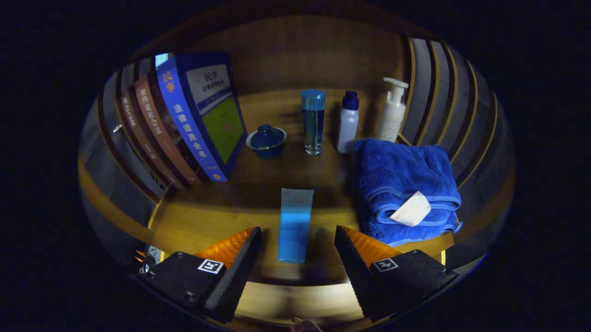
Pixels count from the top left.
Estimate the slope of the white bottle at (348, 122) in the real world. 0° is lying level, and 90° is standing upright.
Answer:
82 degrees
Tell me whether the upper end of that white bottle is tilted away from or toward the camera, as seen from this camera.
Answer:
toward
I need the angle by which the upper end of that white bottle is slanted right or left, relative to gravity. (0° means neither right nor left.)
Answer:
3 degrees left
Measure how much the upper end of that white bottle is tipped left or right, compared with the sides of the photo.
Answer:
6 degrees right
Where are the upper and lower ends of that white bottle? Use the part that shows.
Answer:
(350, 91) and (344, 153)
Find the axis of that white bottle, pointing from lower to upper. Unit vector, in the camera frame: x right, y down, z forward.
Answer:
x=-0.06, y=-0.80, z=-0.60
